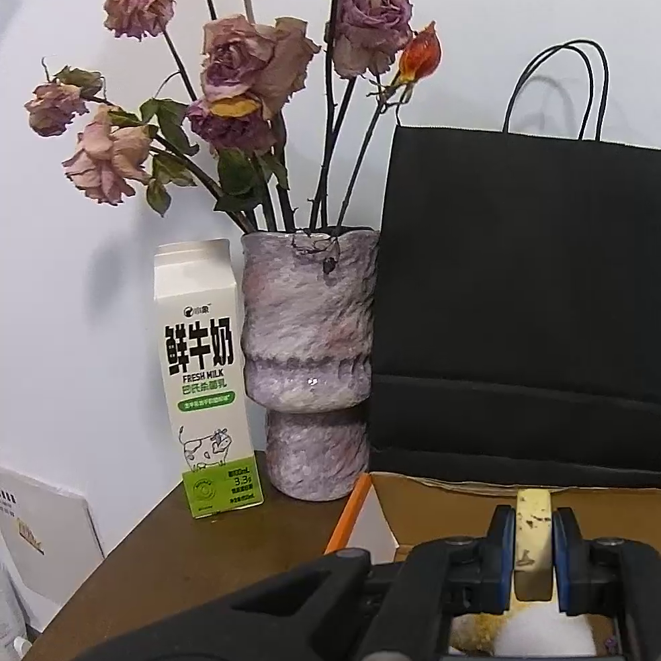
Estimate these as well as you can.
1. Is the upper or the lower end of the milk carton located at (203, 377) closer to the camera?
upper
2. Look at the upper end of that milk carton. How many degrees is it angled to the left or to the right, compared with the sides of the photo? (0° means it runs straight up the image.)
8° left
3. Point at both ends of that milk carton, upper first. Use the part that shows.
(191, 241) and (230, 510)
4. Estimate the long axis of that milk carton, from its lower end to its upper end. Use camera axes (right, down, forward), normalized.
[-0.07, -0.98, -0.18]
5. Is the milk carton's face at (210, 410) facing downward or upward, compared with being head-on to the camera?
down
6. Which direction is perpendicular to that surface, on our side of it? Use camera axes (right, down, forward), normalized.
[0.31, 0.19, -0.93]
